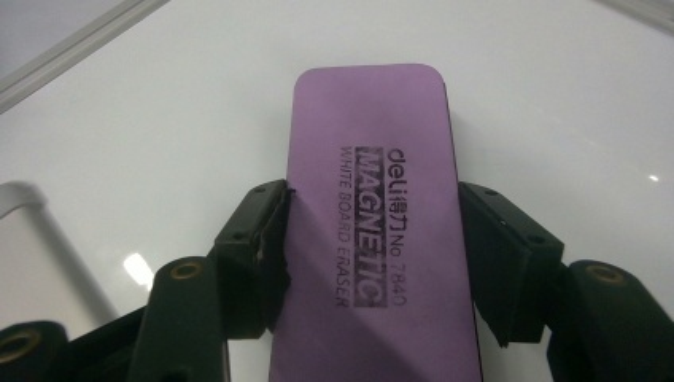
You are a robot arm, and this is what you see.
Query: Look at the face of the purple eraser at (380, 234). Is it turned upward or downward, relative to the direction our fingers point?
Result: Up.
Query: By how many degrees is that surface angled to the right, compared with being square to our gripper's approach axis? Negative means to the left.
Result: -6
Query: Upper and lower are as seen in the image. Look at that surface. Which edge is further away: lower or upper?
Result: Upper.
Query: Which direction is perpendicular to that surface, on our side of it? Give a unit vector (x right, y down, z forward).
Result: (-0.07, -0.35, -0.93)
